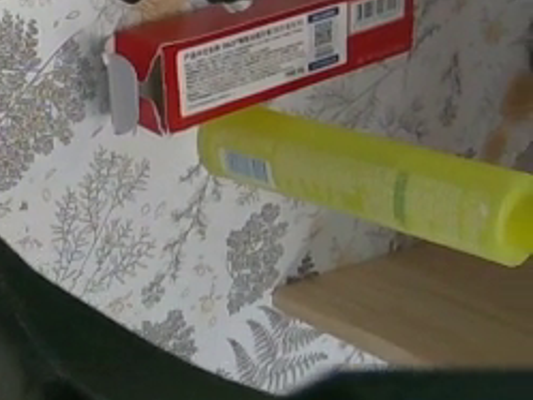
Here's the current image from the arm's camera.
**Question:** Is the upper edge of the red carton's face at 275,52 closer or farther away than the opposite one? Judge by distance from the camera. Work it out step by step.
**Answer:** Normal (right, down, forward): x=0.72, y=0.27, z=-0.64
Result: Closer.

